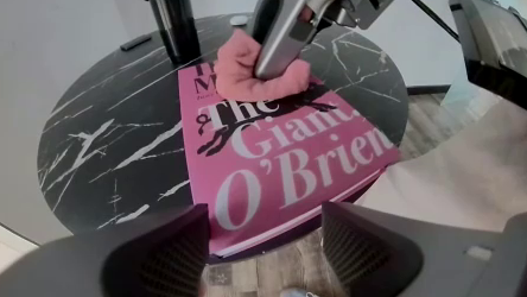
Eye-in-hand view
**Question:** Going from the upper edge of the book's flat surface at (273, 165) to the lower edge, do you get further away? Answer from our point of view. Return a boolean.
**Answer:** false

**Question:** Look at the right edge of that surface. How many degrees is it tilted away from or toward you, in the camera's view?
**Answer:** toward me by 1°

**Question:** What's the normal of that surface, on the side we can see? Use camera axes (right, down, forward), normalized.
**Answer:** [-0.06, -0.59, -0.80]

